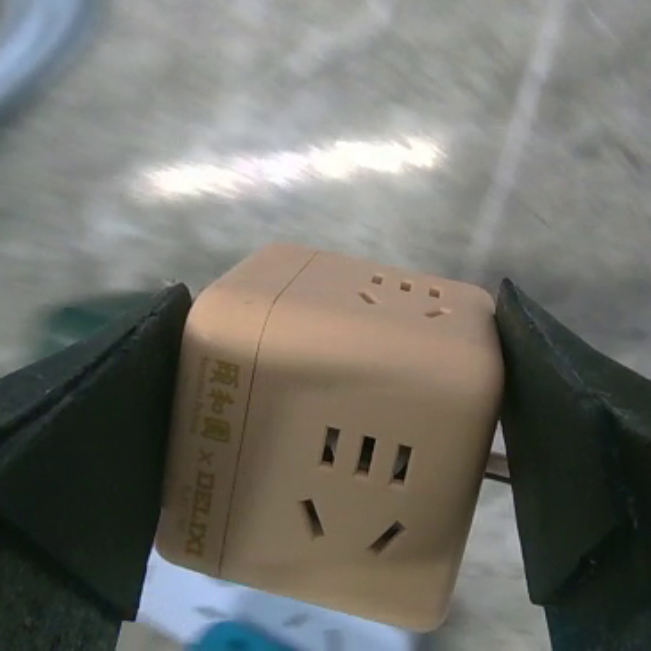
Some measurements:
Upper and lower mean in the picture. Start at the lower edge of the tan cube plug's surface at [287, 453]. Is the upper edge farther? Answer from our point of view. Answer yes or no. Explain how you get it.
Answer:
Normal (right, down, forward): x=-0.17, y=0.26, z=-0.95
Result: No
